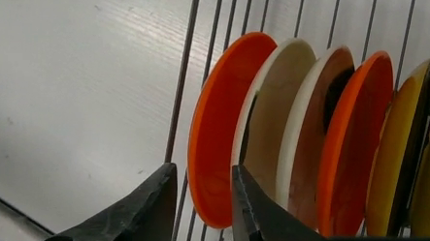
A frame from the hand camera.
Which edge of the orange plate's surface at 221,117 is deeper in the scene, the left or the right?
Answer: Right
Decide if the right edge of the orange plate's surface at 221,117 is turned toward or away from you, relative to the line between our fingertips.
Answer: Away
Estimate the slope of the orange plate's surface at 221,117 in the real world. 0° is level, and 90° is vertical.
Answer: 56 degrees
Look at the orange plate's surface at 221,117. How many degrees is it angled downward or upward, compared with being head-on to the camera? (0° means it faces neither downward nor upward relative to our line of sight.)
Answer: Down by 9 degrees
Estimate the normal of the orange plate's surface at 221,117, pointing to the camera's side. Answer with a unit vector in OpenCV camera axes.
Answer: x=0.68, y=0.12, z=-0.72
